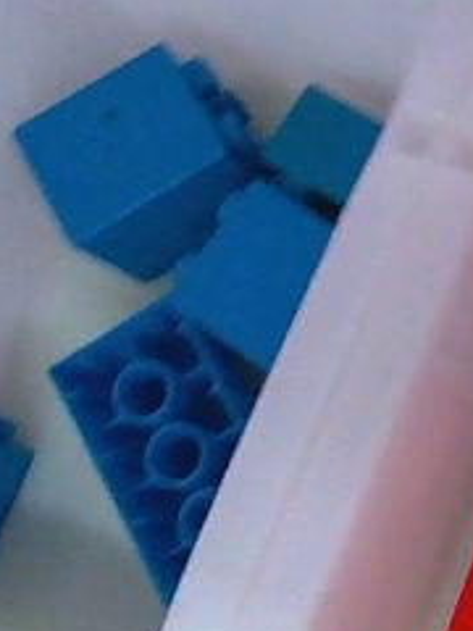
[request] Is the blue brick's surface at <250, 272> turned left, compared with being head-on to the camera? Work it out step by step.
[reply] Normal (right, down, forward): [-0.41, -0.22, -0.89]
Result: yes
